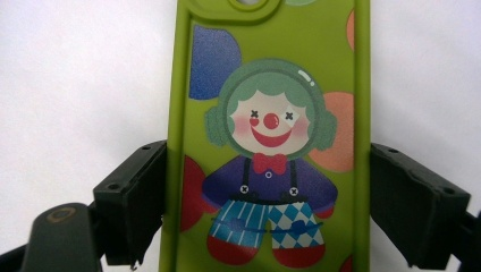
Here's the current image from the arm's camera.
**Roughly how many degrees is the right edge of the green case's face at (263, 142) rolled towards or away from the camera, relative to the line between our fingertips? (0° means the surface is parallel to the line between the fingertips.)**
2 deg towards

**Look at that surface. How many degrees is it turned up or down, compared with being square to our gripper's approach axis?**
23 deg up

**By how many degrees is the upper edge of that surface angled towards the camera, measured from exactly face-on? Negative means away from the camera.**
-4

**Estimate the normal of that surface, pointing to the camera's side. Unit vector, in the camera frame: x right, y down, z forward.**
(-0.03, -0.09, -1.00)

